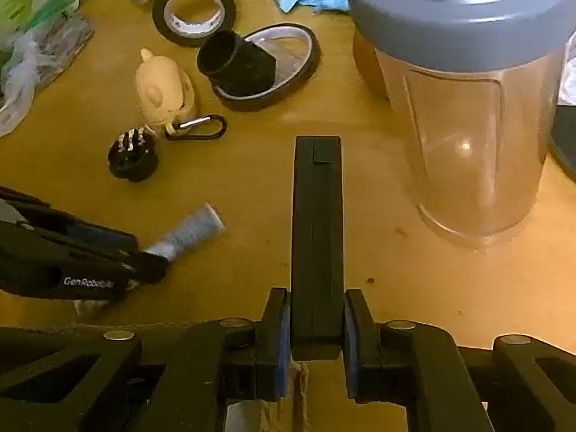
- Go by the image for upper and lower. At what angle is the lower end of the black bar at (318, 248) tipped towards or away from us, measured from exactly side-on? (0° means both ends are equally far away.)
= 27 degrees towards us
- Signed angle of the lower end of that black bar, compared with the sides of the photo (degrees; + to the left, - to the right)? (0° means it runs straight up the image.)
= 1
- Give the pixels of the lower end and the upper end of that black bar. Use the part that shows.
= (316, 360) and (320, 136)
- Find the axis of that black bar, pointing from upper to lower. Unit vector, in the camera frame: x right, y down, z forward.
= x=-0.04, y=0.88, z=-0.48
